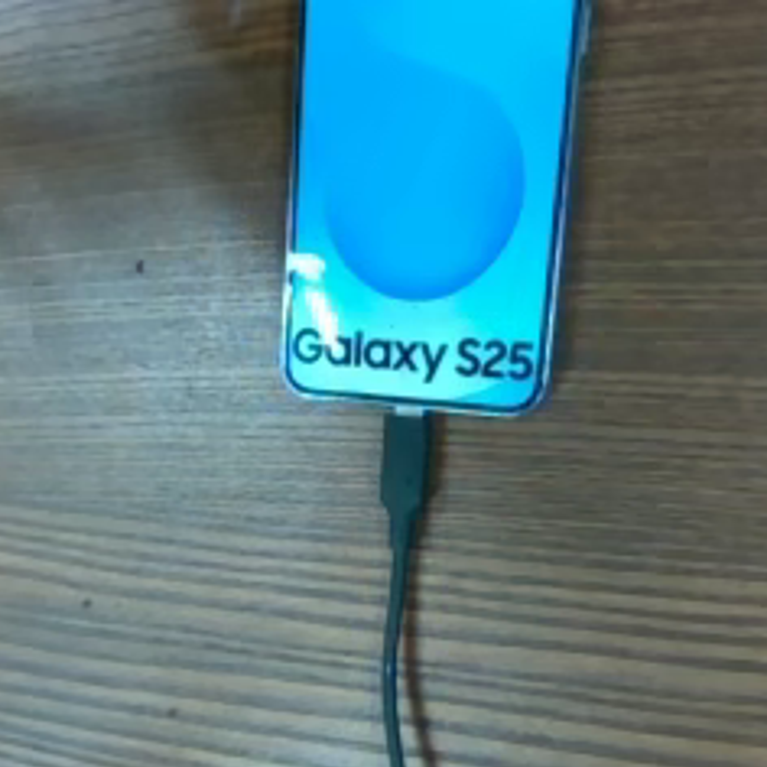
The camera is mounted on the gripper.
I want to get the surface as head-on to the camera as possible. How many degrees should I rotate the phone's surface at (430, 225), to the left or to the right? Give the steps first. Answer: Normal (right, down, forward): (-0.38, 0.01, -0.93)
Result: Turn it 20 degrees to the right.
